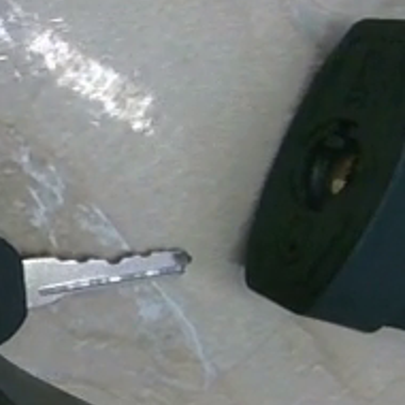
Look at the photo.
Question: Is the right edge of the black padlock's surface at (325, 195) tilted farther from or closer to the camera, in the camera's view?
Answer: Closer to the camera.

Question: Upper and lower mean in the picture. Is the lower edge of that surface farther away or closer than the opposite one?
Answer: Closer.

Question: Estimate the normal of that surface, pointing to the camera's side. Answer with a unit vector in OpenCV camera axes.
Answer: (-0.79, -0.24, -0.56)

